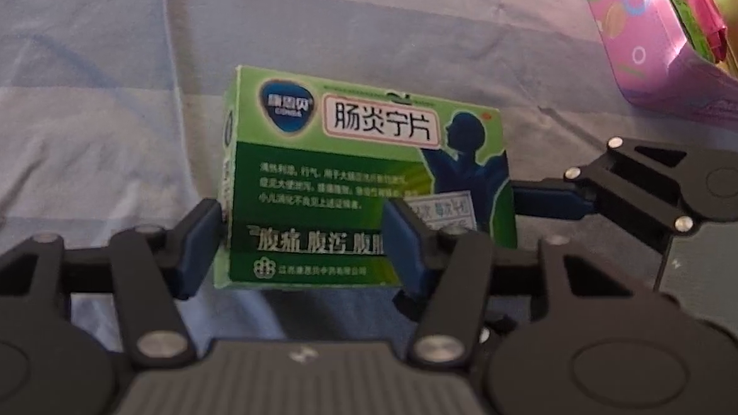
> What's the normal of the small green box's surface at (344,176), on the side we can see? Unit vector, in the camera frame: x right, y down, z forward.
(0.44, -0.12, -0.89)
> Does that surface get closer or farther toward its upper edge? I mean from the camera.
farther
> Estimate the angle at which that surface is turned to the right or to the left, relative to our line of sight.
to the right by 24°
